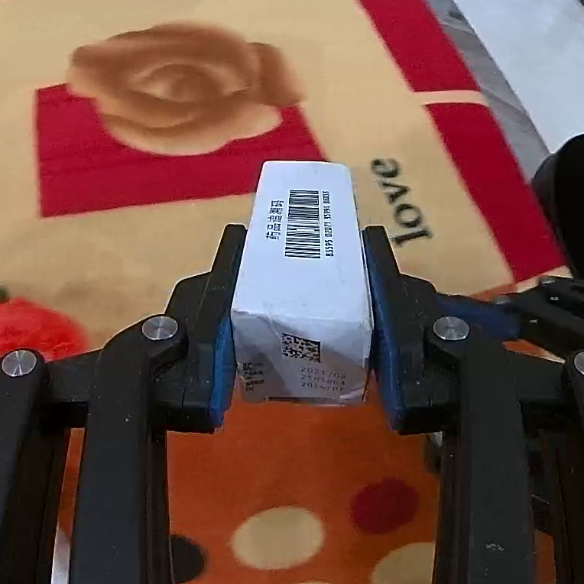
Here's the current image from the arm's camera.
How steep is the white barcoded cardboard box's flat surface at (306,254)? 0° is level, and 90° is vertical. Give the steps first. Normal (right, down, forward): x=0.00, y=-0.70, z=-0.71
Up: x=0.20, y=-0.28, z=-0.94
Result: 30 deg
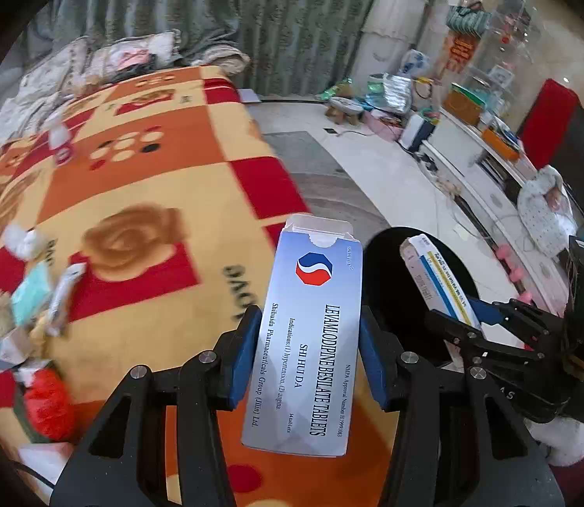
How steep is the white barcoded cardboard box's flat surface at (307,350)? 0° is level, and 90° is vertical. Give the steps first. Normal (right, down, forward): x=0.04, y=-0.52, z=-0.85
Up: x=0.15, y=-0.57, z=-0.81
Result: 7 deg
